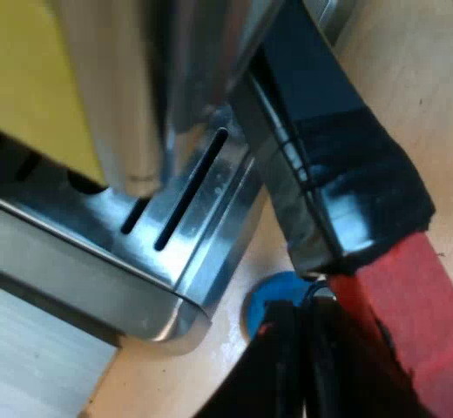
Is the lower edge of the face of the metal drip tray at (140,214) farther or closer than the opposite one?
closer
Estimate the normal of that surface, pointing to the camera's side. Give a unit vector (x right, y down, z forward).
[0.19, -0.27, -0.94]
